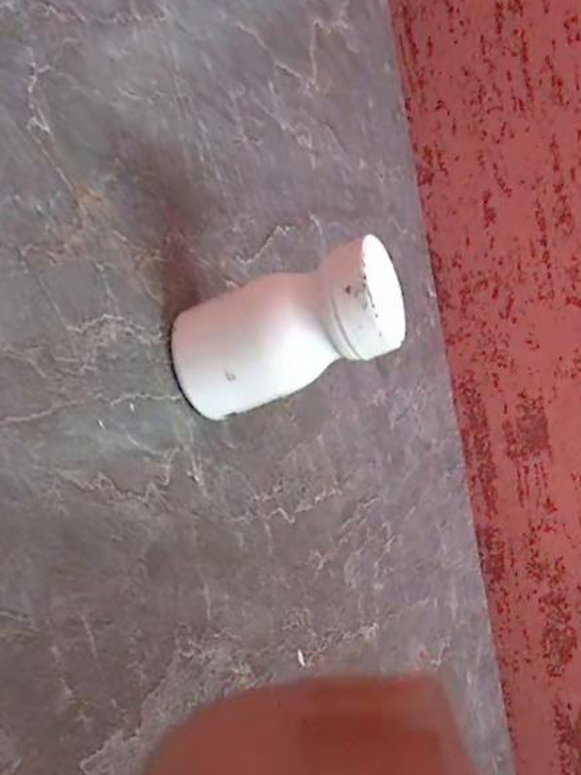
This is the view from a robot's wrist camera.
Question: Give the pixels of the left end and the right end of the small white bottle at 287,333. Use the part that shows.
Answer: 179,382 and 399,283

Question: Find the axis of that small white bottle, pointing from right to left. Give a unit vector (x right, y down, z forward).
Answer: (-0.86, 0.31, 0.41)

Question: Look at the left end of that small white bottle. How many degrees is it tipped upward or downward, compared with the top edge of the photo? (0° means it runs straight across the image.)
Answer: down by 24 degrees

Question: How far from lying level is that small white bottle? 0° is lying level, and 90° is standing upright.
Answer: 89 degrees

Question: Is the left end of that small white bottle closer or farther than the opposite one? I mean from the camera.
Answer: farther

